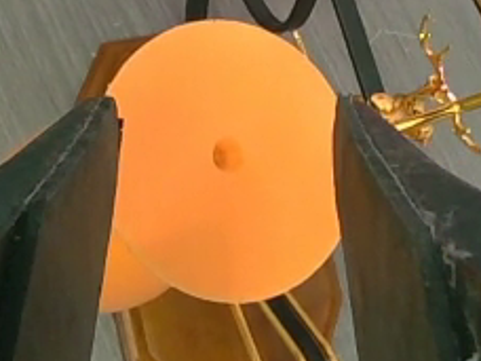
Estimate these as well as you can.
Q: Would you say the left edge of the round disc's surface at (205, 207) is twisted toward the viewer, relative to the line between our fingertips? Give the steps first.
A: Normal (right, down, forward): x=0.37, y=-0.18, z=-0.91
Line between the fingertips: x=1.00, y=0.00, z=0.00
Result: Yes
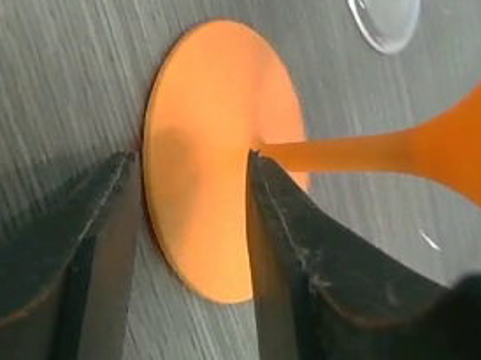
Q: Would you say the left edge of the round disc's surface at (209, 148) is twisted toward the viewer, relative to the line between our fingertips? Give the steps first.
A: Normal (right, down, forward): x=0.80, y=0.02, z=-0.60
Line between the fingertips: x=1.00, y=-0.01, z=0.06
Result: Yes
